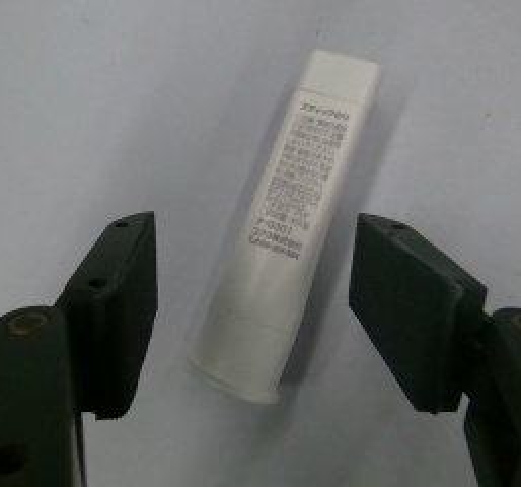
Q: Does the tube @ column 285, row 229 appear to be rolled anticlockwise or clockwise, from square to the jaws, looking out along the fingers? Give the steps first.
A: Ends: upper column 345, row 55; lower column 229, row 393
Axis, lower to upper (right, down, forward): (0.32, -0.94, 0.06)
Fingers: (-0.07, -0.30, 0.95)
Result: clockwise
